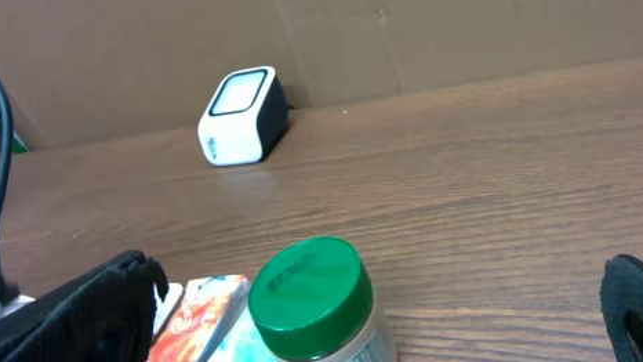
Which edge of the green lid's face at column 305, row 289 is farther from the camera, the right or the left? left
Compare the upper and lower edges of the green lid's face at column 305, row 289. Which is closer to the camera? lower
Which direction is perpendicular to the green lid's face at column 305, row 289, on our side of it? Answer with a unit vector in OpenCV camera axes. [-0.32, -0.80, -0.51]
